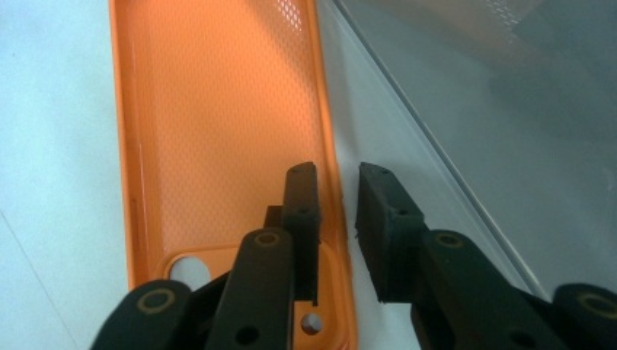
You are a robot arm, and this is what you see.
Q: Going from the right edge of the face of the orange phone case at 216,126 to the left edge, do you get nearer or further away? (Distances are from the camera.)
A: further away
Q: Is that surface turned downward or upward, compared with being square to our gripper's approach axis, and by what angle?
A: upward by 20 degrees
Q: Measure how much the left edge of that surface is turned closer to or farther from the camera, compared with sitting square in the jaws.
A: farther from the camera by 5 degrees
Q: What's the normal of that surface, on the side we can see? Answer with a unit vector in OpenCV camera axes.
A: x=-0.07, y=-0.04, z=-1.00
